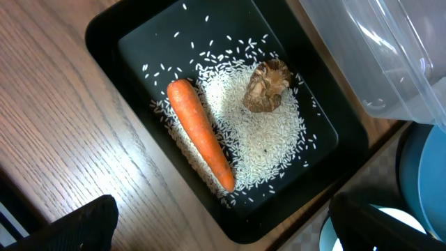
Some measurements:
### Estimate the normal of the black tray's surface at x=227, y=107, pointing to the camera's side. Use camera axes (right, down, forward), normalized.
(0.11, 0.05, -0.99)

